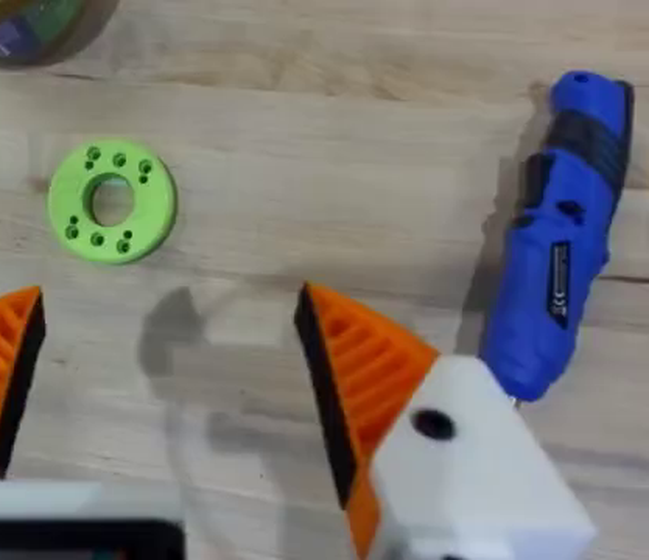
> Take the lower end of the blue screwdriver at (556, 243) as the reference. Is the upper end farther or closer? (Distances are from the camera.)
farther
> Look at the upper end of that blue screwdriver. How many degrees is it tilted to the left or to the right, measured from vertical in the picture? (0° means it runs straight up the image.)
16° right
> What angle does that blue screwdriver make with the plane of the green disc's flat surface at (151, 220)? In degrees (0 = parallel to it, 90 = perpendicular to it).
4°
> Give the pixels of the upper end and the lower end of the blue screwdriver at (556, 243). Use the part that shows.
(605, 72) and (513, 399)
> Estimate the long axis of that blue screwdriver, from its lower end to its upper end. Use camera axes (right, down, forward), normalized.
[0.29, -0.95, 0.15]
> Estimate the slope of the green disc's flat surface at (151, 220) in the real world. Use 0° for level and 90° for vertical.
1°
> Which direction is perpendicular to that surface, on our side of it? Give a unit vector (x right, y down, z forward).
[0.14, -0.04, -0.99]
